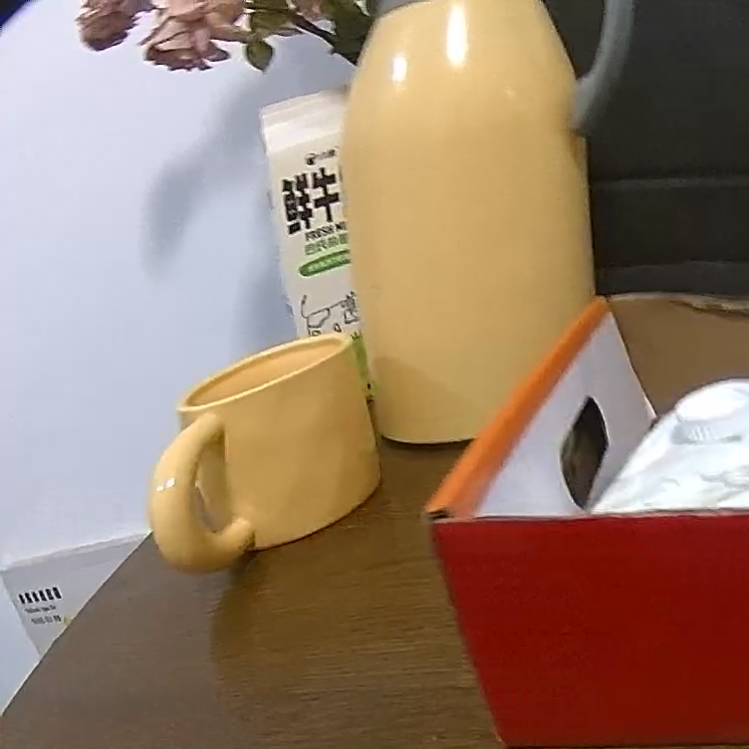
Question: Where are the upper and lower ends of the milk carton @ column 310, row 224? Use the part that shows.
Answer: column 298, row 96 and column 330, row 352

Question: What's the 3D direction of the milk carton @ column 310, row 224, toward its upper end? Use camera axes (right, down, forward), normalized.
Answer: (-0.24, -0.96, -0.17)

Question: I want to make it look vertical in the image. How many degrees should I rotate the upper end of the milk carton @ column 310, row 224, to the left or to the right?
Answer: Turn it right by 7°.

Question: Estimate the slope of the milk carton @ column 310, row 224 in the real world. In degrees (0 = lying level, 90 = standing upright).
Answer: 87°.

